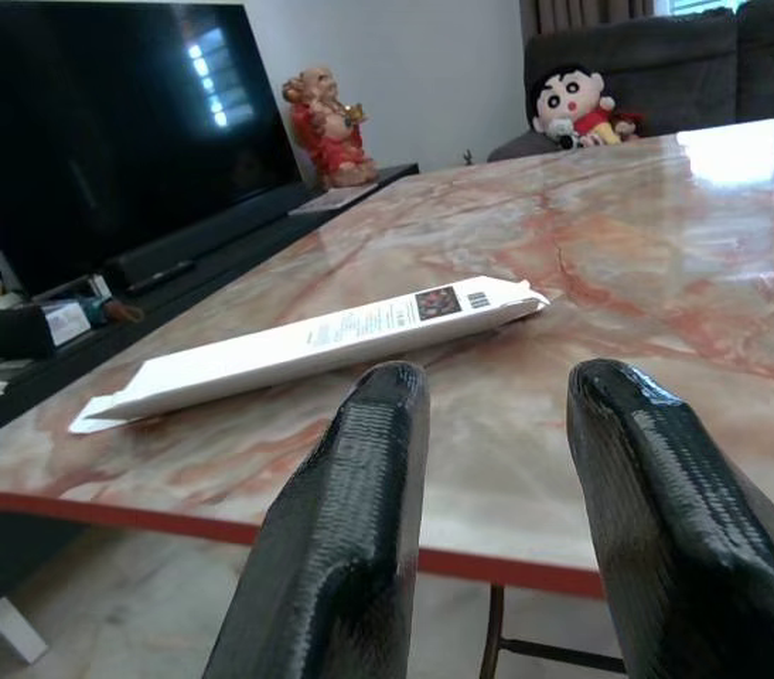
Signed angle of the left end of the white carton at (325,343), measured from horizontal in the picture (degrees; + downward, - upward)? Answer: 15
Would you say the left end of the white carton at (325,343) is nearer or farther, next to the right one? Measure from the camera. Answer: farther
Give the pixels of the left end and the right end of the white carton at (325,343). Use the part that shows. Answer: (64,414) and (544,284)
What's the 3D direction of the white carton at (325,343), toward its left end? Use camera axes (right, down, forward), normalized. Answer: (-0.96, 0.26, 0.08)
